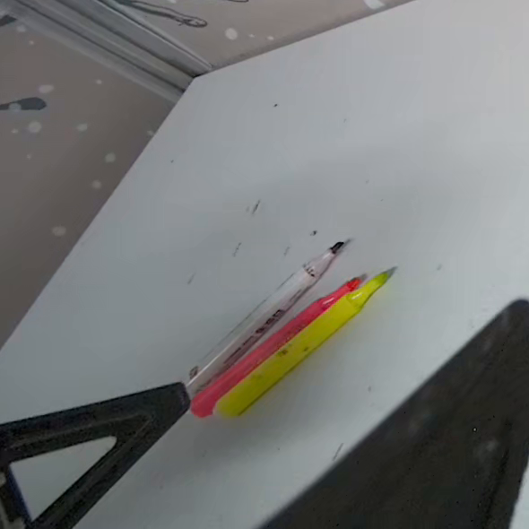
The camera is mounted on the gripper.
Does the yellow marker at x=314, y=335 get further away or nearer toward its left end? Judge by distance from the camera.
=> further away
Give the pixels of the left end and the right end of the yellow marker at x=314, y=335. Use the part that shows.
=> x=219, y=415 and x=393, y=268
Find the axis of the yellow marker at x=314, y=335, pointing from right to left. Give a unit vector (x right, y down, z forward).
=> [-0.67, 0.58, 0.47]
